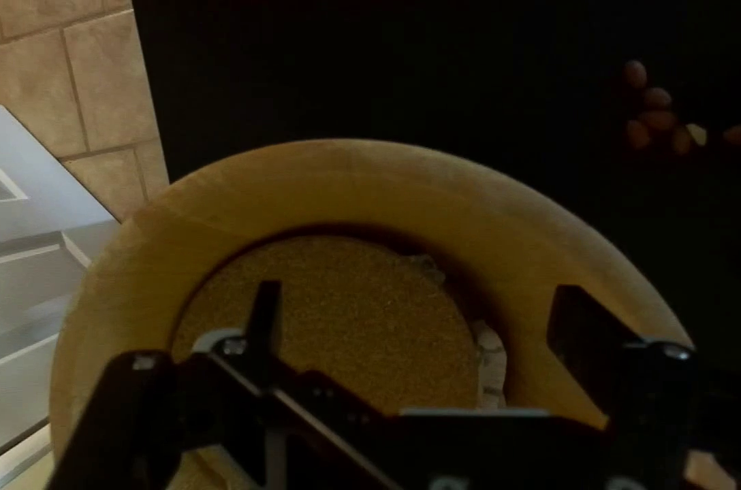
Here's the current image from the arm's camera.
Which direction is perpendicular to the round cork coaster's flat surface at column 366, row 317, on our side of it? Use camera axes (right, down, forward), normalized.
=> (-0.03, 0.17, -0.99)
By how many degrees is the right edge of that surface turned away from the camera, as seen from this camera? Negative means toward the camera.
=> -3
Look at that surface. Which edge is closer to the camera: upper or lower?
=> The upper edge.
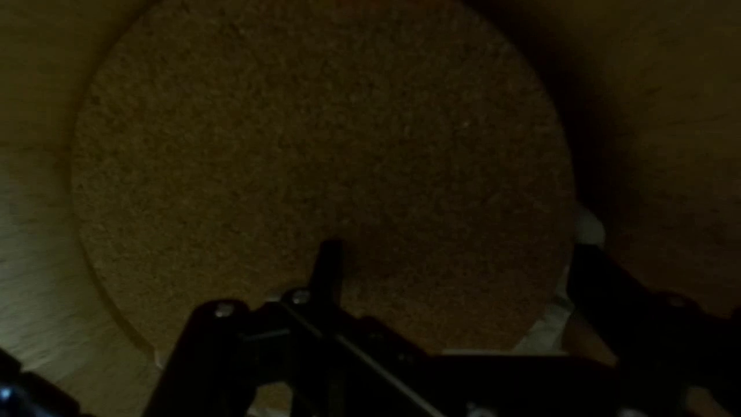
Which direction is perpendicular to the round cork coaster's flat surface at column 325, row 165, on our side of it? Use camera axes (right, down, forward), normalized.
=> (-0.07, 0.32, -0.94)
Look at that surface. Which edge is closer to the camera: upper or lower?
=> The upper edge.
